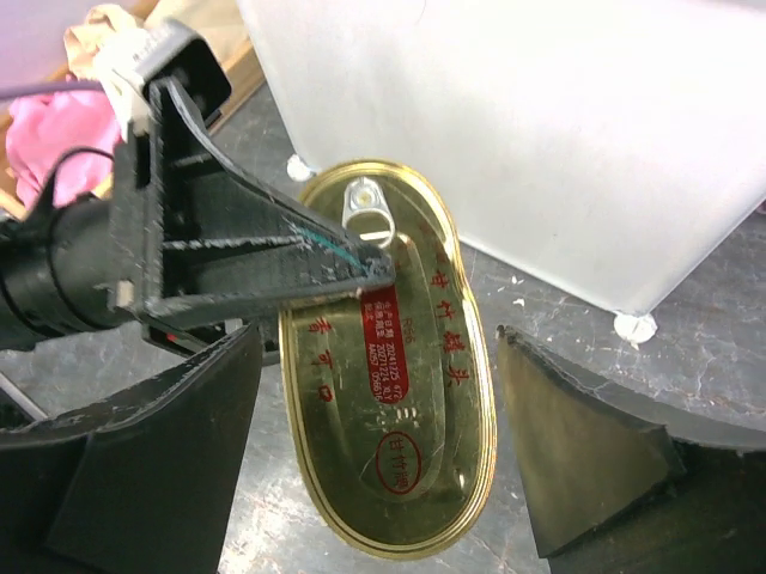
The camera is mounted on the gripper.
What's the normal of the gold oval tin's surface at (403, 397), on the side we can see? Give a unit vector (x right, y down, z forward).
(-0.08, -0.36, -0.93)

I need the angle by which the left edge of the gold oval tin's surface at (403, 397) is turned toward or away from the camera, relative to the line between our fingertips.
Away from the camera by 5°

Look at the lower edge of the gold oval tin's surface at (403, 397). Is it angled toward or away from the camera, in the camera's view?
Toward the camera

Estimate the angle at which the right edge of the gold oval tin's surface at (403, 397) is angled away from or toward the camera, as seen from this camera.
Toward the camera by 2°

